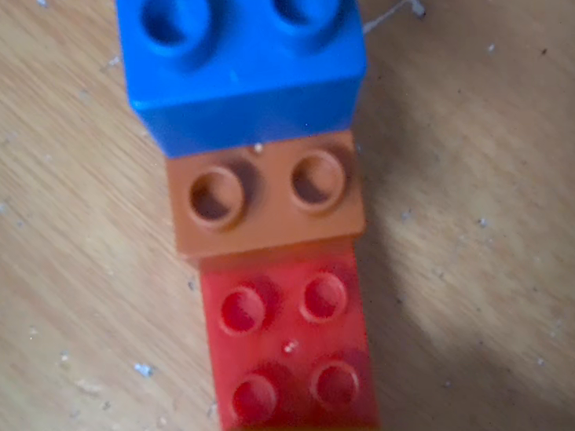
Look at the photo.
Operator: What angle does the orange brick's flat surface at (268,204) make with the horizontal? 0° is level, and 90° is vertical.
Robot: 1 deg
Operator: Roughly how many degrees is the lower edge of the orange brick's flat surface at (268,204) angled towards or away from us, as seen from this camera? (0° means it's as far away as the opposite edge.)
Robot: towards by 13 deg
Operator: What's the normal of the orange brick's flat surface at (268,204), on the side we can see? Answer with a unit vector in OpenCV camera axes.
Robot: (0.02, -0.21, -0.98)
